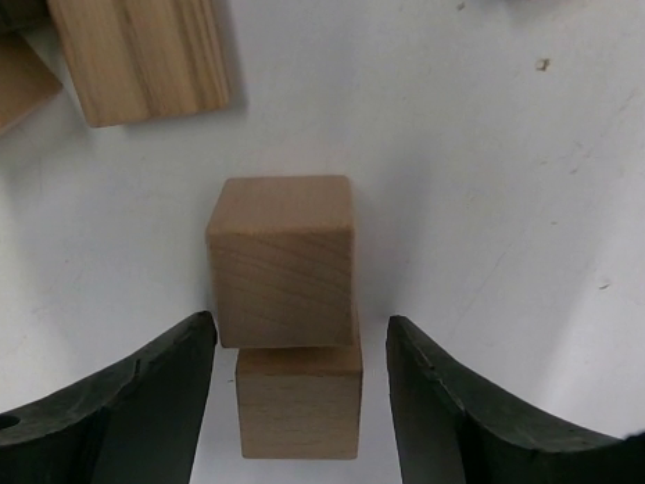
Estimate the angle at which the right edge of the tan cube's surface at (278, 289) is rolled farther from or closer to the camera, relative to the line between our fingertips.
closer by 1 deg
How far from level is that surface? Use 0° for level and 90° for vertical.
2 deg
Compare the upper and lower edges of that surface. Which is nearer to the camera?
upper
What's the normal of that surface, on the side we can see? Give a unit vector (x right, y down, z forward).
x=-0.03, y=0.45, z=-0.89
